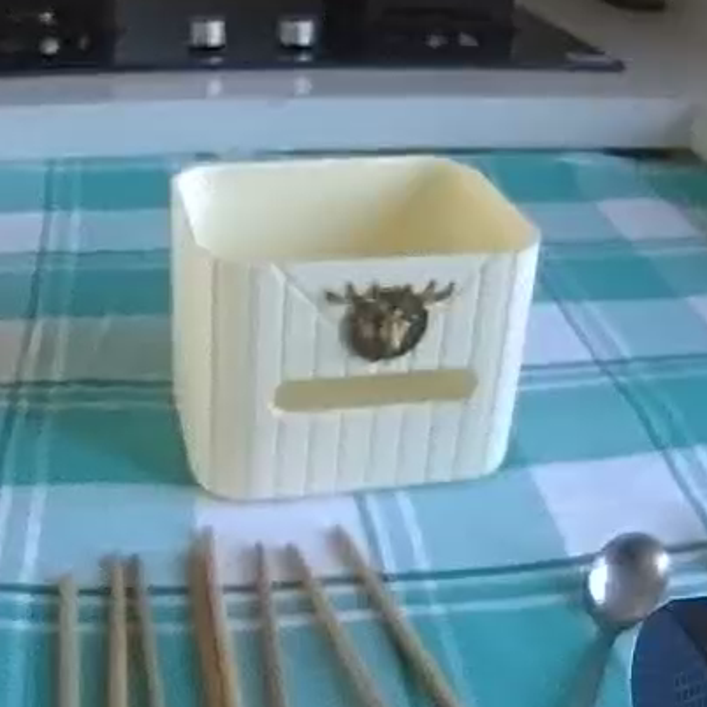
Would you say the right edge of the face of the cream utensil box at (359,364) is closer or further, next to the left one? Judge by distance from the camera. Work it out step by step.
Normal (right, down, forward): x=0.25, y=0.50, z=-0.83
Result: Further

